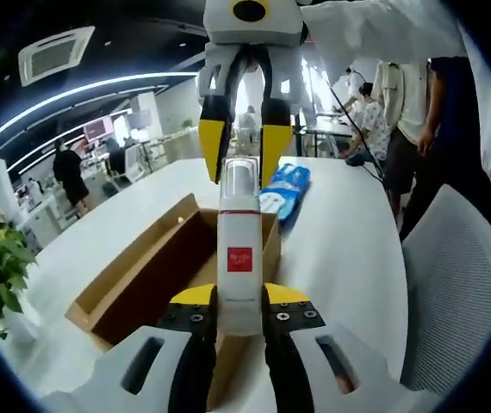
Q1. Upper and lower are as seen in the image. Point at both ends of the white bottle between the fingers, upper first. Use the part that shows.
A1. 238,157 and 239,335

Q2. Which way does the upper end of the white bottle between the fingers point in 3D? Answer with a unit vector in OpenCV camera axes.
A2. x=-0.02, y=-0.94, z=0.34

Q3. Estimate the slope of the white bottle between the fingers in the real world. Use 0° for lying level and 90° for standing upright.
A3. 39°

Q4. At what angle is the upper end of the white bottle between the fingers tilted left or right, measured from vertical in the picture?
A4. 0°

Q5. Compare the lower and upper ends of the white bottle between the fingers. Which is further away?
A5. upper

